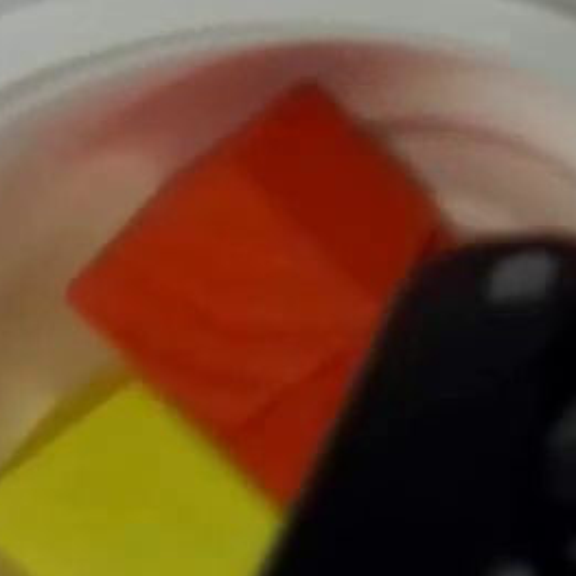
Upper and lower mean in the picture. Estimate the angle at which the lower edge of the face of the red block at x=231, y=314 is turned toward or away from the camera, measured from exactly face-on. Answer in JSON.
{"direction": "away", "degrees": 8}
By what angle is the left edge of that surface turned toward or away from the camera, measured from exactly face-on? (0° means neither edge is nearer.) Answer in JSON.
{"direction": "away", "degrees": 17}
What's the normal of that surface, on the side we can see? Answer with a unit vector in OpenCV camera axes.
(-0.27, 0.12, -0.96)
